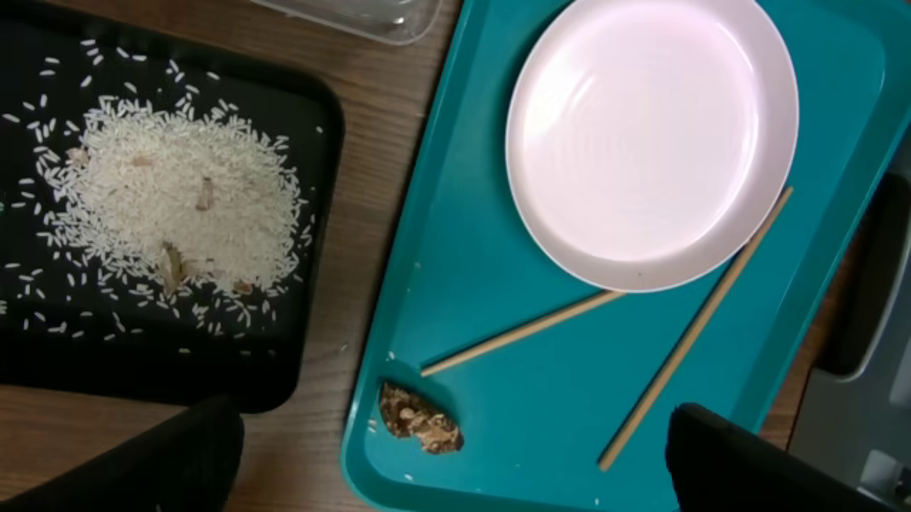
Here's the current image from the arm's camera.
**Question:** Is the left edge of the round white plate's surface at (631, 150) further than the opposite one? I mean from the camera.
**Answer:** no

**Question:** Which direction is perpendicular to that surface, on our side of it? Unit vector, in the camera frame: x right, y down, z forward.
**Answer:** [0.15, 0.25, -0.96]

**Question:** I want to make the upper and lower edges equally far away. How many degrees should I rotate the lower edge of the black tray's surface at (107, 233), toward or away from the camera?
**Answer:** turn it toward the camera by 14 degrees

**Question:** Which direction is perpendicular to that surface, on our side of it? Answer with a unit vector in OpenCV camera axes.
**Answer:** [0.15, 0.25, -0.96]

